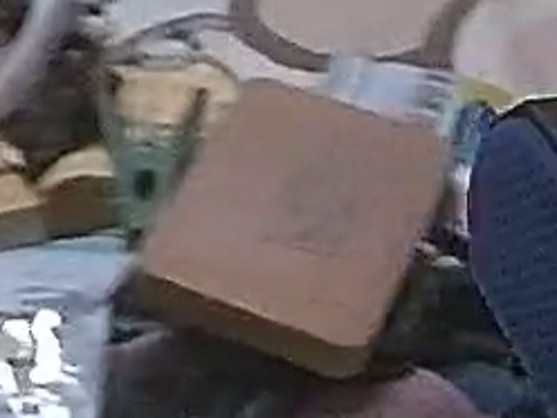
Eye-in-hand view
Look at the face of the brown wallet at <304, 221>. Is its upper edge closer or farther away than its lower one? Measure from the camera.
Farther away
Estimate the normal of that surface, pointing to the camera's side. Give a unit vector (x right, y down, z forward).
(0.09, -0.59, -0.80)
